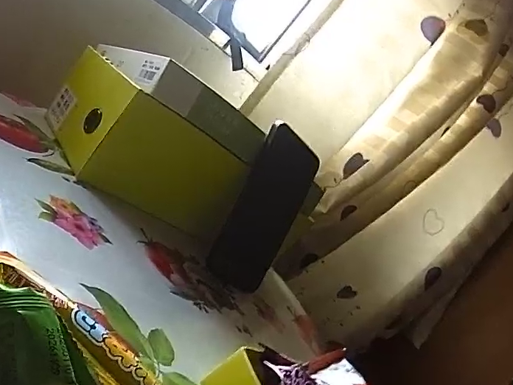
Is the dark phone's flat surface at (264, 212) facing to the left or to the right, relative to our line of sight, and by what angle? 42° to the right
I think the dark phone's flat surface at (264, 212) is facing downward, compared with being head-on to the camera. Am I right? yes
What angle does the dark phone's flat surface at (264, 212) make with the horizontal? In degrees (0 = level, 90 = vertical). 71°
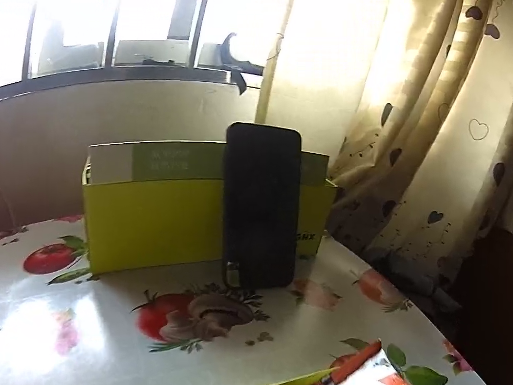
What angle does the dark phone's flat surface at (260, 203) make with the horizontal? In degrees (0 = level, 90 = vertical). 70°
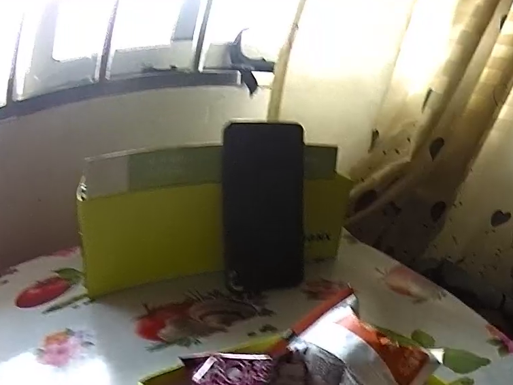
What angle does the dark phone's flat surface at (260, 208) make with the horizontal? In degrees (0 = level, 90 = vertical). 70°
